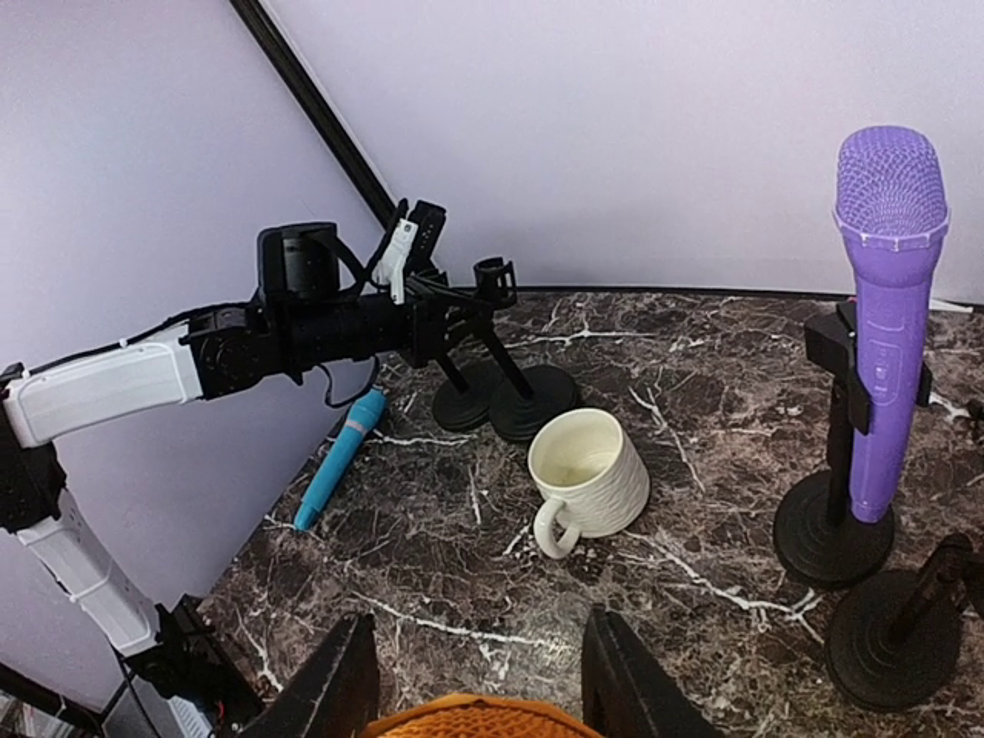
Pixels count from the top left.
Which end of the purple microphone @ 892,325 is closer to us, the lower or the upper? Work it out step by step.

Ends: upper 876,126; lower 874,523
Axis, lower to upper (right, down, forward): (-0.46, -0.70, -0.54)
Result: The upper end.

